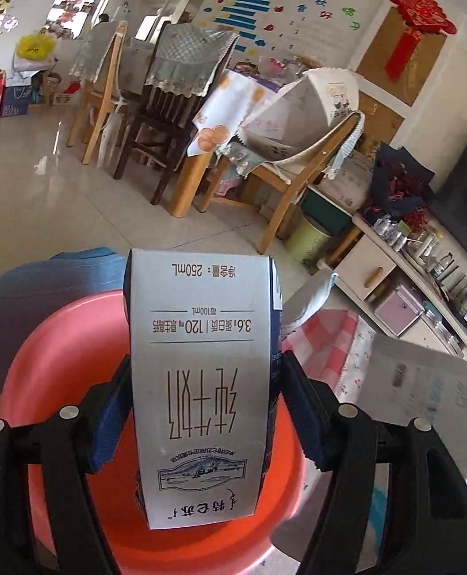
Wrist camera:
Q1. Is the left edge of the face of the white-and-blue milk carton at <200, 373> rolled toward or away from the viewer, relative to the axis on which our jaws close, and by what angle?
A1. 10 deg toward

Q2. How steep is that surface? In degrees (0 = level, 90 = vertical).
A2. 41 deg

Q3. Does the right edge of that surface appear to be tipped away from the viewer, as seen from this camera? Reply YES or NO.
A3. YES

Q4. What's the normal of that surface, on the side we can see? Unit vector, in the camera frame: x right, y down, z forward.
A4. [0.28, -0.08, -0.96]

